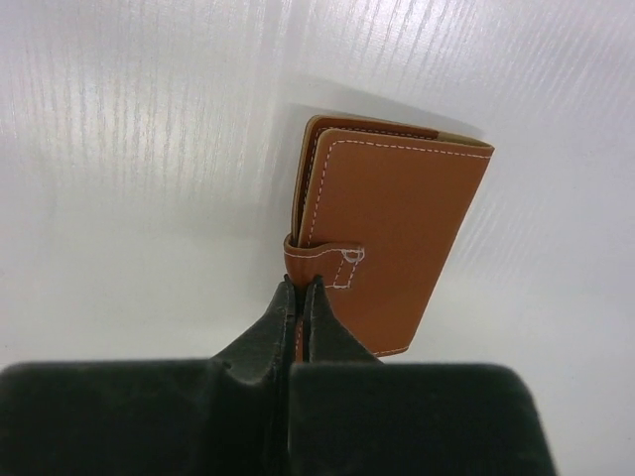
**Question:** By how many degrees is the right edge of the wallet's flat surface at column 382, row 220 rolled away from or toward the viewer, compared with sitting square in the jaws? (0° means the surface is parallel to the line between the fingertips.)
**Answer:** 18° away

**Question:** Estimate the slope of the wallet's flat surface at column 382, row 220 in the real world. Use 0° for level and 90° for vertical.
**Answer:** 13°

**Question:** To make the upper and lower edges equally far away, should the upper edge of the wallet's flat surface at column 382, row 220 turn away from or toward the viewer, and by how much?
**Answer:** Turn it 29° away from the viewer

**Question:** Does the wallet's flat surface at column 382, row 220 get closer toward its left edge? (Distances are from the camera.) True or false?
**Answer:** True

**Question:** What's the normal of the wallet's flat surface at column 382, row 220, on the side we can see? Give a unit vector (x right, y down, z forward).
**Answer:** x=0.30, y=0.47, z=-0.83

